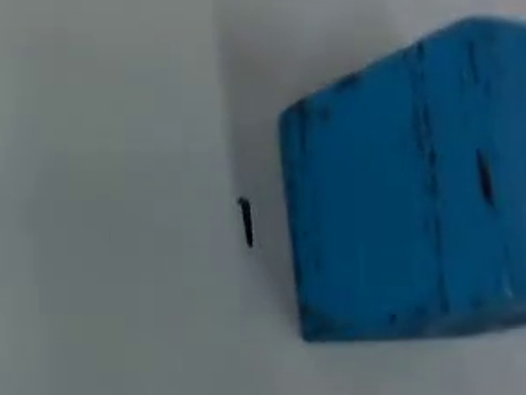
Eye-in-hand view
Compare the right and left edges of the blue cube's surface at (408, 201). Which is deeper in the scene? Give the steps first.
Normal (right, down, forward): (-0.74, -0.07, -0.66)
Result: The left edge.
